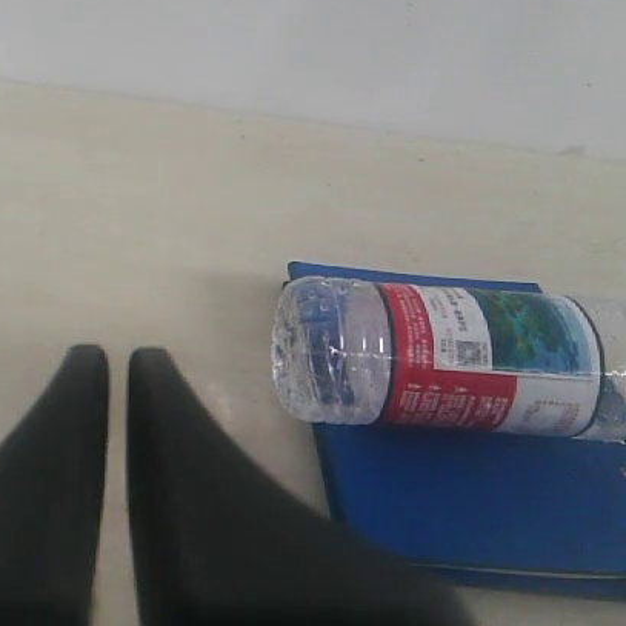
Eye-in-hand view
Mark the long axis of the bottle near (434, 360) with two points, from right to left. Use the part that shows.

(625, 376) and (272, 347)

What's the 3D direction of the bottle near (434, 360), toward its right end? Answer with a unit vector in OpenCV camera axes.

(0.97, 0.06, 0.23)

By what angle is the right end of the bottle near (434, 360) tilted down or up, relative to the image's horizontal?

down by 5 degrees

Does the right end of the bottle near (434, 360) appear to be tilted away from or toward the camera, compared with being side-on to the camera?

away

